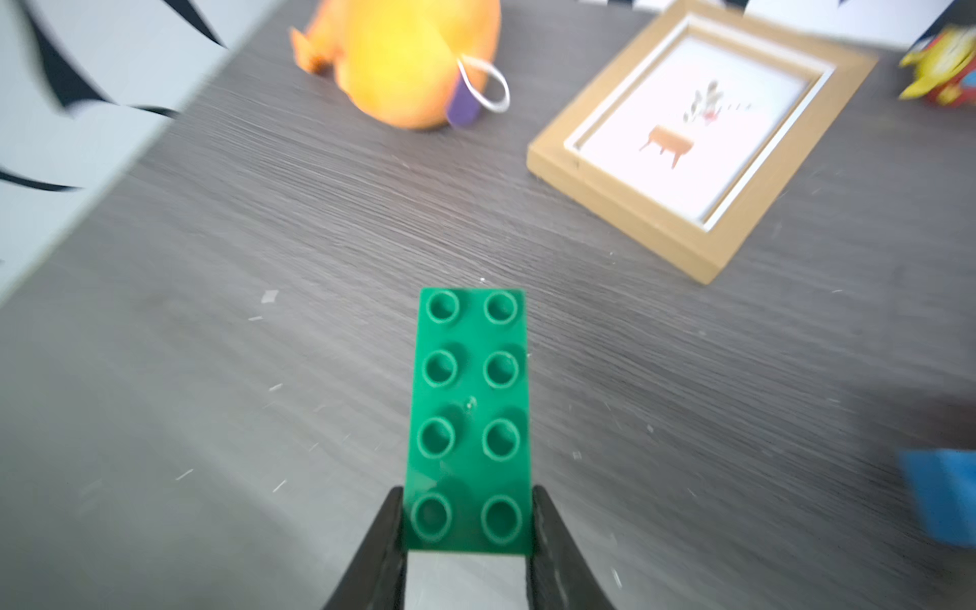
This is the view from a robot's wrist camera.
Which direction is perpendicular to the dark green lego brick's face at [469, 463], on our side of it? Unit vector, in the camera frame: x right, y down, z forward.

[-0.02, -0.26, -0.97]

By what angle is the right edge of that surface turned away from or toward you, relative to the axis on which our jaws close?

toward me by 4 degrees

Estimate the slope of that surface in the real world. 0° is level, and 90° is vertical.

10 degrees

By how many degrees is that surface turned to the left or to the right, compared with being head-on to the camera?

to the left by 4 degrees

